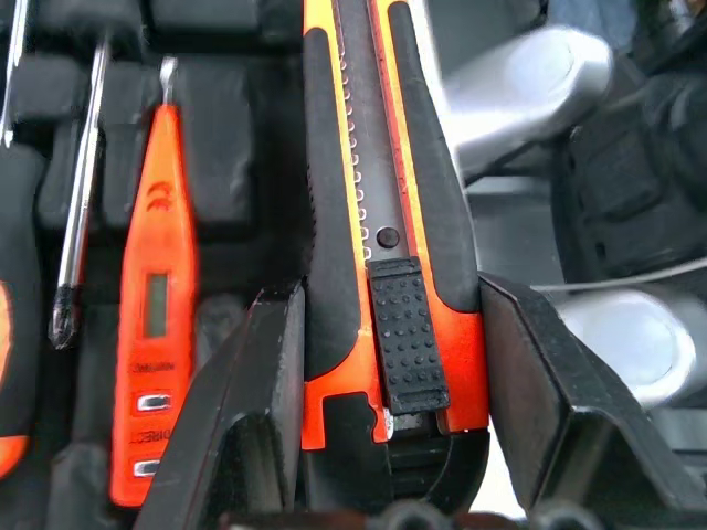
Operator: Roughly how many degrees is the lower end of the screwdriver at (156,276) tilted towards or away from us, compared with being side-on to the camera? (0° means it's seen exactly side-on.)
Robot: 23° towards
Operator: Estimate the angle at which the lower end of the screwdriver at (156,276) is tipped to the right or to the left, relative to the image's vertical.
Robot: 4° left
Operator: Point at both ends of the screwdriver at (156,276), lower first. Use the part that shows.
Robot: (141,505) and (174,58)
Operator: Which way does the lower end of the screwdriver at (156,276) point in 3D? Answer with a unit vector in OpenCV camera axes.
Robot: [0.08, 0.93, -0.35]
